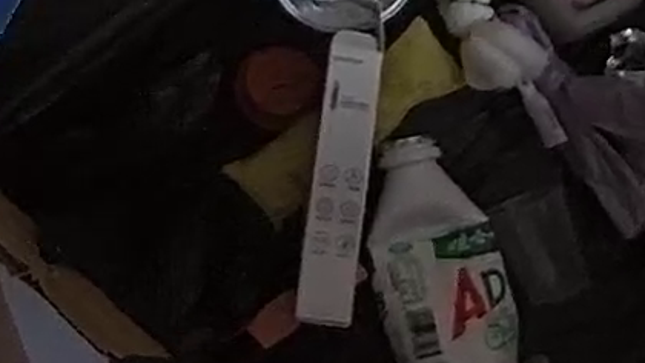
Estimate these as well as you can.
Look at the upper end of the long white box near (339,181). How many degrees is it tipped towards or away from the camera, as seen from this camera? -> 3° away
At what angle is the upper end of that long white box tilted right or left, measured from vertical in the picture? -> 7° right
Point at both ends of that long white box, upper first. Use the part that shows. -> (357,34) and (321,326)
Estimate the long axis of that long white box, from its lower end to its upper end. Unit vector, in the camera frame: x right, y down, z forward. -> (0.13, -0.99, 0.06)
